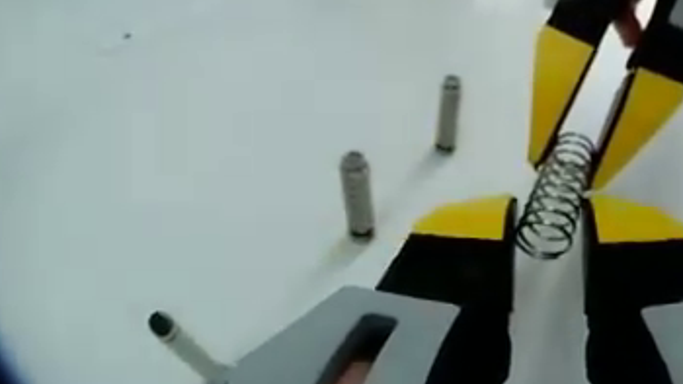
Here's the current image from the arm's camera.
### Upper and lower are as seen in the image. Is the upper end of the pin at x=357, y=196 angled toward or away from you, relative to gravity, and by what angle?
away from me by 1 degree

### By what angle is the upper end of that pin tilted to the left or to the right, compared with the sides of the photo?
to the left by 6 degrees

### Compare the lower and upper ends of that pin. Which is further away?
the lower end

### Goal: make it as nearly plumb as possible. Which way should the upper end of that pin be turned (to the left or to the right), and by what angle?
turn it to the left by 2 degrees

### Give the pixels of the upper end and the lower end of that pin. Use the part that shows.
x=353, y=153 and x=362, y=238

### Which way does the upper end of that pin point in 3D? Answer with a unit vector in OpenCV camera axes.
x=-0.06, y=-0.71, z=-0.71

